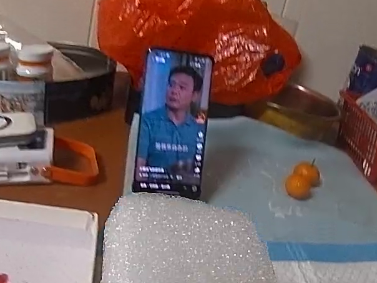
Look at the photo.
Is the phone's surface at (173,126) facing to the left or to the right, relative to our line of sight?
Right.
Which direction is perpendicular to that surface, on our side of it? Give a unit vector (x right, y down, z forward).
[0.25, 0.01, -0.97]
